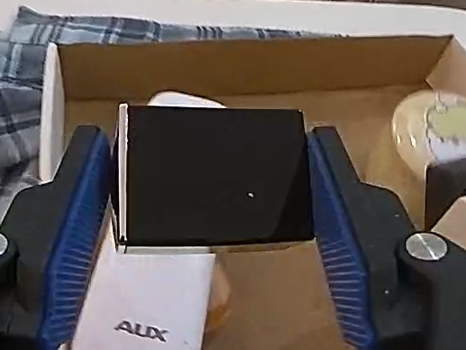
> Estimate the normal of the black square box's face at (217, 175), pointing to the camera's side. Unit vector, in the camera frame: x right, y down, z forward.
[0.16, -0.25, -0.95]
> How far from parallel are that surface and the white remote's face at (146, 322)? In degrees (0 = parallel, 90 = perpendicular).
25 degrees
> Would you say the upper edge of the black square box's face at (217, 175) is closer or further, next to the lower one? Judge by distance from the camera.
further
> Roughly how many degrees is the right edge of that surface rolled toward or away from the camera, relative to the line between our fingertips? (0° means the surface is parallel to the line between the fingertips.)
6 degrees away from the camera
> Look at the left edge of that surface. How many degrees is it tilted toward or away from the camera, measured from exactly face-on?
8 degrees toward the camera
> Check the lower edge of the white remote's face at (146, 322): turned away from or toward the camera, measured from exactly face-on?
toward the camera
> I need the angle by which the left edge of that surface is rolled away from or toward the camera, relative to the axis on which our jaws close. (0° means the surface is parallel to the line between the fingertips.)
9 degrees toward the camera
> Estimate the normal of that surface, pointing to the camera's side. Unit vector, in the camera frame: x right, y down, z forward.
[0.21, -0.63, -0.75]
